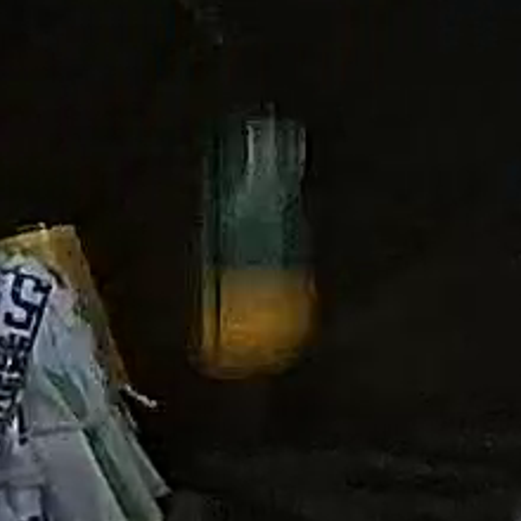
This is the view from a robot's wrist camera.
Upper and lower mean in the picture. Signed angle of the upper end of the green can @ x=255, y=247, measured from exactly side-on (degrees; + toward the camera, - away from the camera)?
11

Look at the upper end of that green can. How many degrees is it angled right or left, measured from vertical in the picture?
0°

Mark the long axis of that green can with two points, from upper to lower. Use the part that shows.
x=256, y=109 and x=254, y=382

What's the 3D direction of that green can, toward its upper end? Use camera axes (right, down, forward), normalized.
(0.01, -0.98, -0.19)

